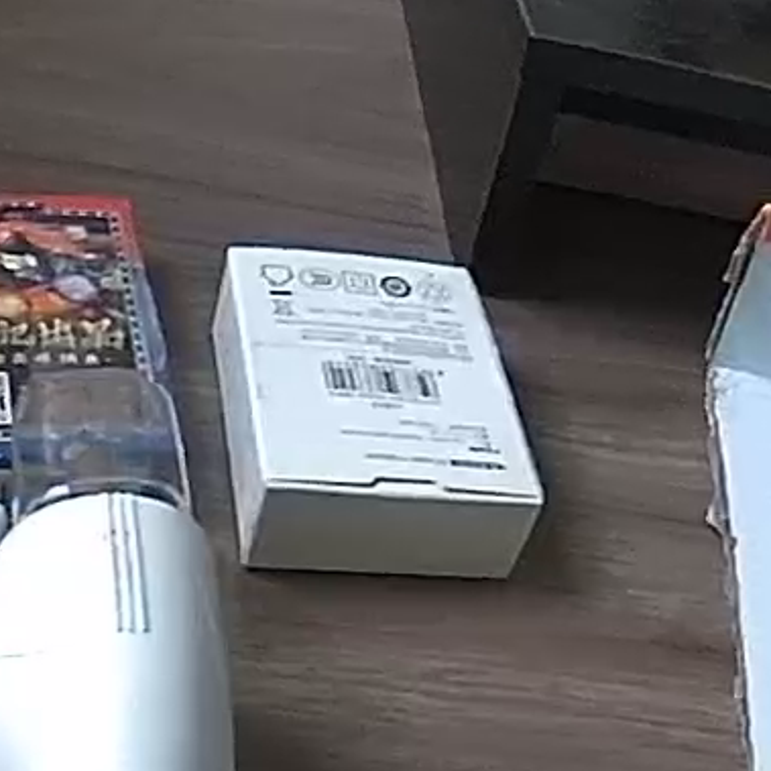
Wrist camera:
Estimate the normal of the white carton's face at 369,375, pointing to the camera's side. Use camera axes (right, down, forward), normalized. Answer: (0.23, -0.73, -0.64)
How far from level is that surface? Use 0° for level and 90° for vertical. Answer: 1°.
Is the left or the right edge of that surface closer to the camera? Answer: Left.
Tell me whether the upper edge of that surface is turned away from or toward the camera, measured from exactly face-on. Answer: Away.
